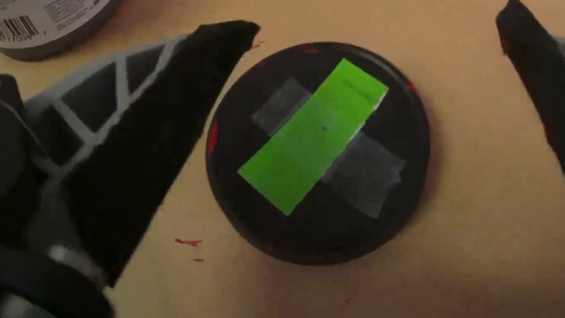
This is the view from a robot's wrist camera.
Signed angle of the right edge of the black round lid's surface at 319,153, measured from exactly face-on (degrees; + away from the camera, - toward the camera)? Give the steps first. Normal (right, down, forward): (-0.17, -0.36, -0.92)
Result: -7
